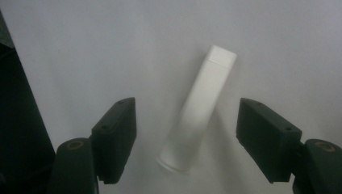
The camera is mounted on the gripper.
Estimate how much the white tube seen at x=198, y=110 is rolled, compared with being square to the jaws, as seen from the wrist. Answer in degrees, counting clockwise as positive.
25

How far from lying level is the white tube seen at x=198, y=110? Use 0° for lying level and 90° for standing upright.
2°

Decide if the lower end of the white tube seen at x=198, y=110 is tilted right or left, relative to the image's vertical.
Left

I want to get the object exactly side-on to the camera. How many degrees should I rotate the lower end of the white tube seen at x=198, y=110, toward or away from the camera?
Turn it away from the camera by 2°

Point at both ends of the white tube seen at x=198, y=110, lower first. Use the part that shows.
x=171, y=170 and x=224, y=49

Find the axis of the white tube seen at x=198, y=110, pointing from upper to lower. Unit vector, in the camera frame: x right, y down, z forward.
(-0.41, 0.91, -0.03)

